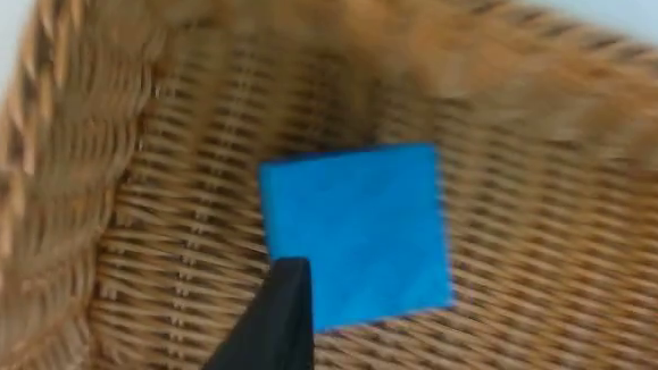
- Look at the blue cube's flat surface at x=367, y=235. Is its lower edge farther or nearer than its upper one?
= Farther.
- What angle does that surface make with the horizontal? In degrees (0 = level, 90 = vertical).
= 5 degrees.
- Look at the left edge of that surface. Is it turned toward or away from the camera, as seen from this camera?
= Toward.
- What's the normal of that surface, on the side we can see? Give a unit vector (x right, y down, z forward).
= [0.16, 0.11, -0.98]
